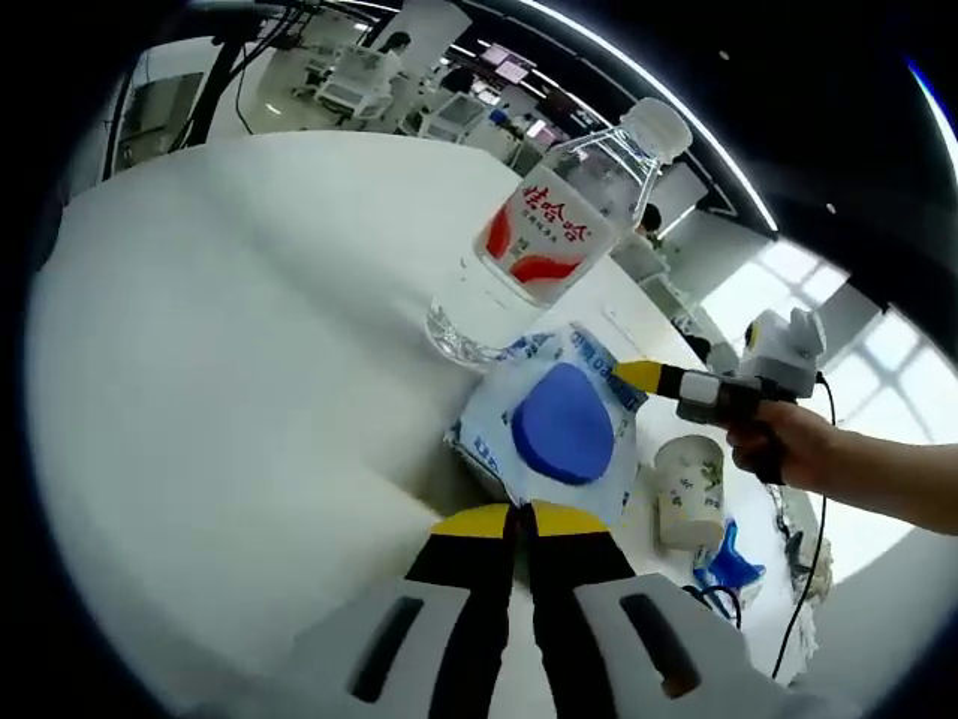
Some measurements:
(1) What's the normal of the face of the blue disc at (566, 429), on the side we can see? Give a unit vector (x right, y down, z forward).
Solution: x=0.53, y=-0.60, z=-0.60
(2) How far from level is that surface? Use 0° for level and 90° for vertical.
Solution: 2°
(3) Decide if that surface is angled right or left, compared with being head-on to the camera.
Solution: right
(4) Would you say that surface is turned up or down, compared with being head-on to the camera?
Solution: up
